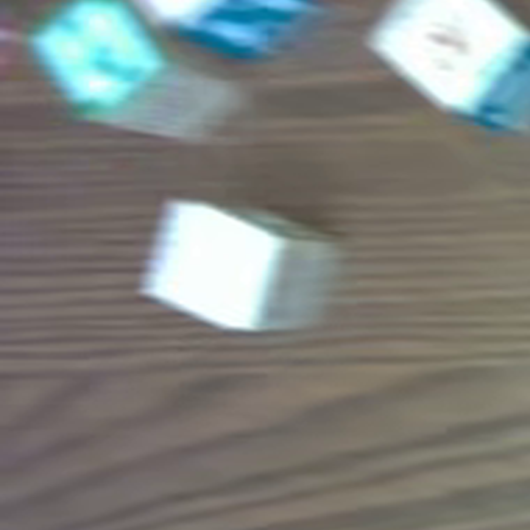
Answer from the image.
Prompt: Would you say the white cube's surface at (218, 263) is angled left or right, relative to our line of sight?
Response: Left

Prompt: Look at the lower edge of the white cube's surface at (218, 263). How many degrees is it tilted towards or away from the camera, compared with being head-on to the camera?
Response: 1° away

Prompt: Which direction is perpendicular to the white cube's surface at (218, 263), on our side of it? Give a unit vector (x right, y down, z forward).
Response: x=-0.61, y=0.02, z=-0.79

